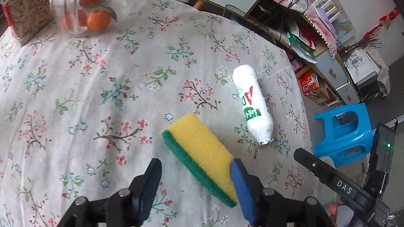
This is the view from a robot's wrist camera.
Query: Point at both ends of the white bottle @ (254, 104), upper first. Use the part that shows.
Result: (240, 65) and (265, 144)
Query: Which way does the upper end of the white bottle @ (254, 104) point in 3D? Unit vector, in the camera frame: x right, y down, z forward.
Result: (-0.21, -0.93, 0.30)
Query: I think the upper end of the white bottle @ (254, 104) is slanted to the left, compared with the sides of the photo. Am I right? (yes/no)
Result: Yes
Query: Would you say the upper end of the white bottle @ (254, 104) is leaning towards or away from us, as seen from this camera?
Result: Away from us
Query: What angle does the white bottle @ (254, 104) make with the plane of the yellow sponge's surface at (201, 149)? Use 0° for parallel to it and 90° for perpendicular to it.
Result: 4 degrees
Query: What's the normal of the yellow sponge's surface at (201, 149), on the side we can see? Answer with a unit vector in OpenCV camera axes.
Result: (0.21, -0.40, -0.89)
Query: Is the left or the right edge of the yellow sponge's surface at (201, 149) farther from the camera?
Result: The right edge
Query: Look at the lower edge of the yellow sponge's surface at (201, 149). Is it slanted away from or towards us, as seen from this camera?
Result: Towards us
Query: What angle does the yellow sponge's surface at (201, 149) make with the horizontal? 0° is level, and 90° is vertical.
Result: 13 degrees
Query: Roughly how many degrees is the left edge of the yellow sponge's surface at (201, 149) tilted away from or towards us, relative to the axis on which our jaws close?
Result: Towards us by 9 degrees
